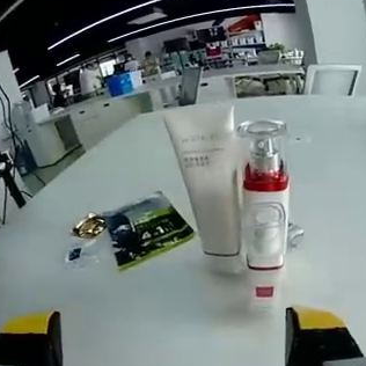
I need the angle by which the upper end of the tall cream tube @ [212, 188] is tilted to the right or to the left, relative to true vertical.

right by 1°

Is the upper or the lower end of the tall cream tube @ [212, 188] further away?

lower

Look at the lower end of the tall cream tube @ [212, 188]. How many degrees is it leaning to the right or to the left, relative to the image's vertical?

right by 9°

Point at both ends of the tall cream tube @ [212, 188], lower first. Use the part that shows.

[224, 273] and [197, 104]

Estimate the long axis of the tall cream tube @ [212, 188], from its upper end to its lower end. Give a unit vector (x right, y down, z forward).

[0.20, 0.89, 0.41]

